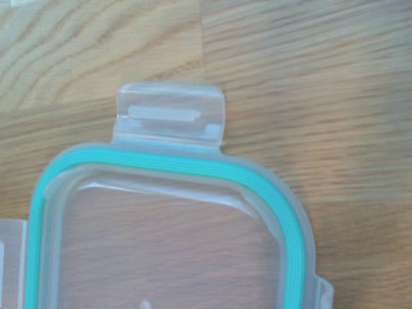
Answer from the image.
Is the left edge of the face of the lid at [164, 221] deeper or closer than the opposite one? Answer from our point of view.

Deeper

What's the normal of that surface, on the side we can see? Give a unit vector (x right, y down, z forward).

(-0.36, 0.03, -0.93)

